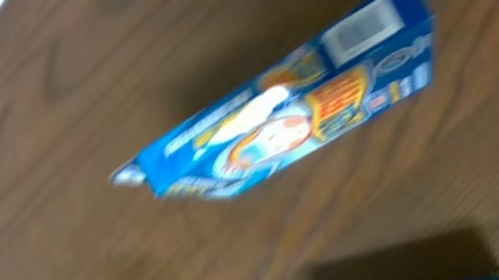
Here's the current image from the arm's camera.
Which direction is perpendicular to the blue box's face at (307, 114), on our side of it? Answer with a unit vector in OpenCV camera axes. x=0.40, y=0.85, z=-0.35
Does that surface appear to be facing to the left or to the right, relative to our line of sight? right
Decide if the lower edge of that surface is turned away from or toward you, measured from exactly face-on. away
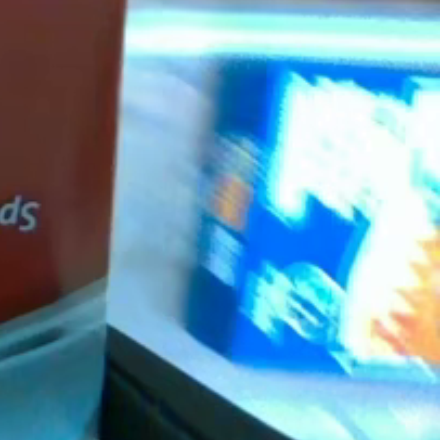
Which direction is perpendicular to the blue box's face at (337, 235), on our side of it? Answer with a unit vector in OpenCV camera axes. x=0.57, y=0.20, z=-0.80
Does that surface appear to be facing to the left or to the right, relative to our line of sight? right
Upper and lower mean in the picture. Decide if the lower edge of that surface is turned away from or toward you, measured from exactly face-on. away
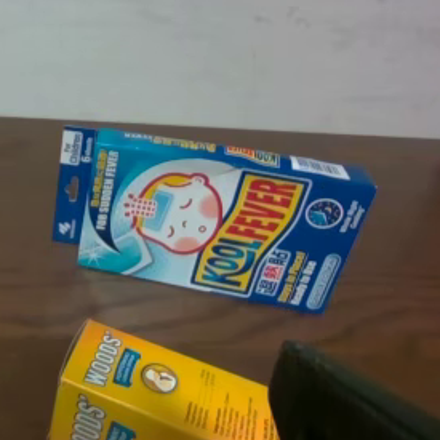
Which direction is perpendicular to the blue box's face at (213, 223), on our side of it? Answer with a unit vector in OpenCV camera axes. x=0.07, y=0.49, z=-0.87
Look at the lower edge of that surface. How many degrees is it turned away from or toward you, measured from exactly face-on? away by 30 degrees
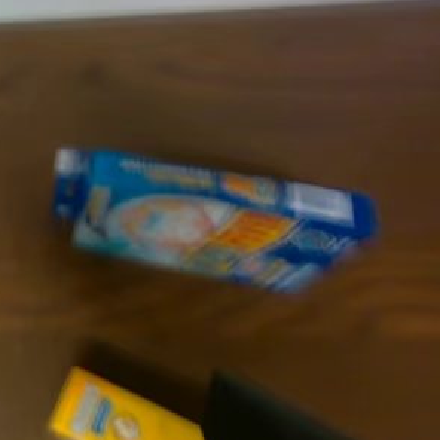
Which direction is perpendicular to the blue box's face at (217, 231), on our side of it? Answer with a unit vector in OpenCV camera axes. x=-0.04, y=0.84, z=-0.55
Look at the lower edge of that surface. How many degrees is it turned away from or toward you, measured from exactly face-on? away by 58 degrees
